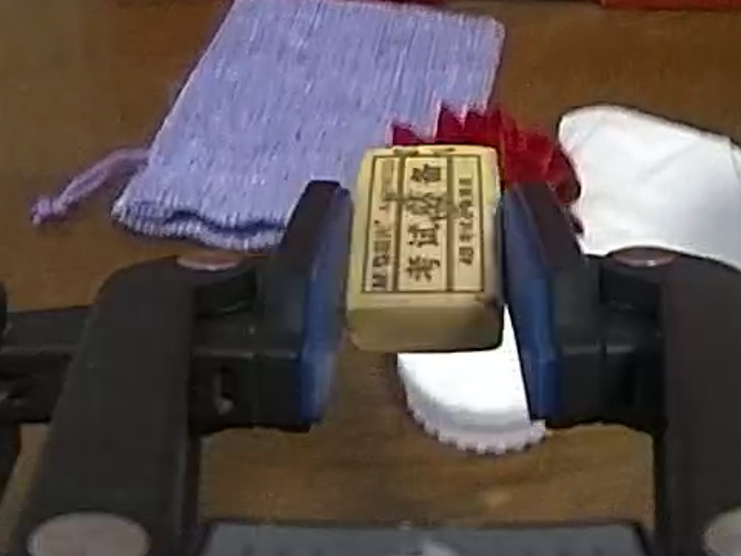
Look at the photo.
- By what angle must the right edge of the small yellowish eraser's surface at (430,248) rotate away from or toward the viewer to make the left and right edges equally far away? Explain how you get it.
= Normal (right, down, forward): x=-0.11, y=-0.72, z=-0.69
Result: turn it away from the viewer by 7°
